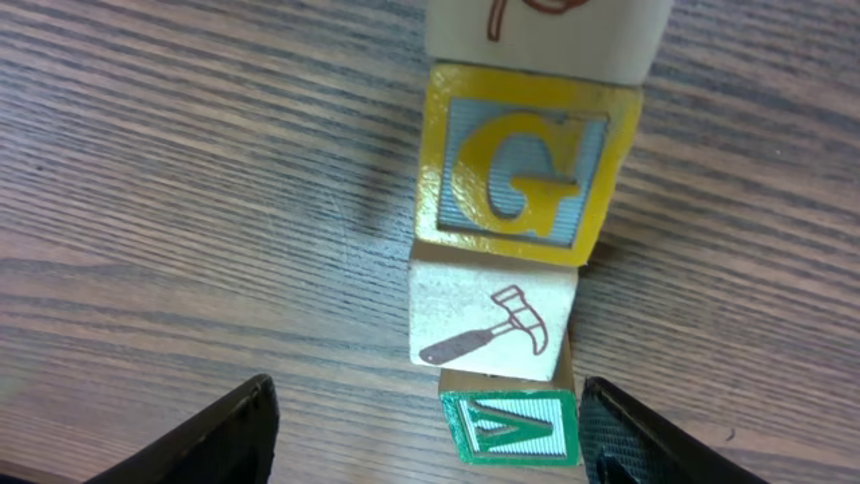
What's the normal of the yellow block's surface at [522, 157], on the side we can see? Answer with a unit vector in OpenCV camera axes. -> [-0.16, 0.56, -0.81]
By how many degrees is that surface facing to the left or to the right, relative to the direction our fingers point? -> To the left by 9 deg.
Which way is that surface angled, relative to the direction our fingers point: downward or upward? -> Downward.
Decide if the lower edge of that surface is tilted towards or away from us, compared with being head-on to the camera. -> Away from us.
